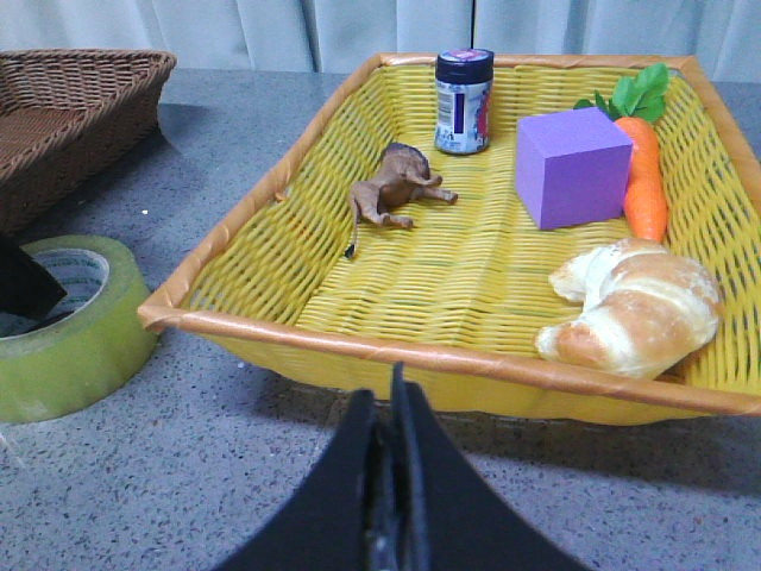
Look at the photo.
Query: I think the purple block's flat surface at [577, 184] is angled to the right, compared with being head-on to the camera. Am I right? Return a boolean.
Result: True
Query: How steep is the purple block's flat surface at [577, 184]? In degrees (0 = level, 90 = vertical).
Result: 90°
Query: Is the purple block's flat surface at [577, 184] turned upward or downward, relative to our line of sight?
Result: Downward
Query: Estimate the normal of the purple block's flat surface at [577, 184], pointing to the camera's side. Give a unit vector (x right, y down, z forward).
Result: (0.13, 0.65, -0.75)
